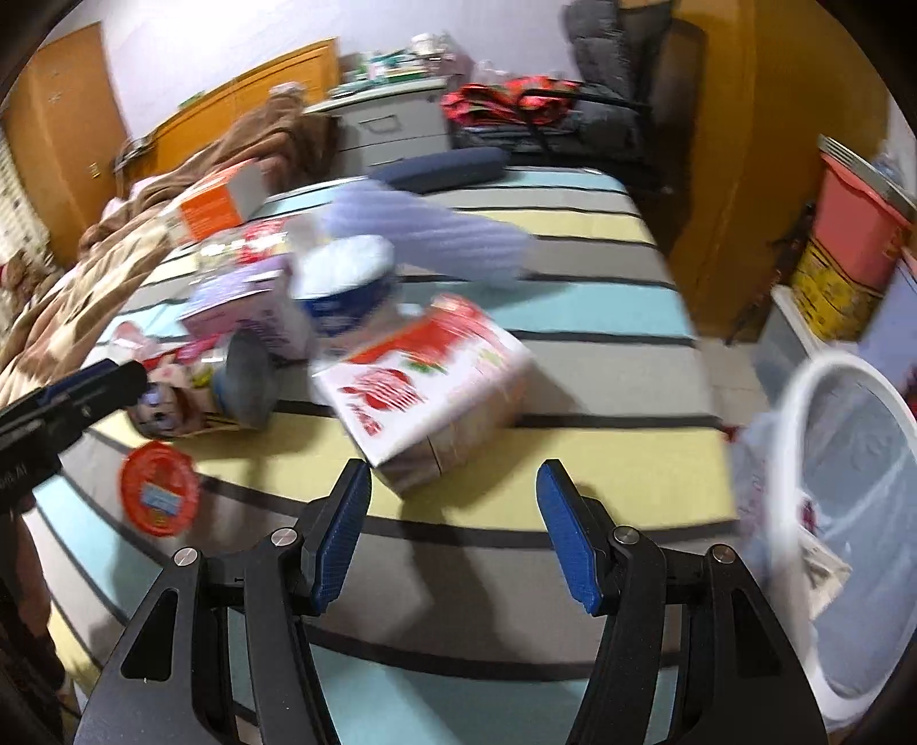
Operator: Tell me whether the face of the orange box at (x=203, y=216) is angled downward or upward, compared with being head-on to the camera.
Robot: Down
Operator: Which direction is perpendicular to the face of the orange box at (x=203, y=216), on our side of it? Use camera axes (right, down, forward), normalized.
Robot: x=0.04, y=0.76, z=-0.65
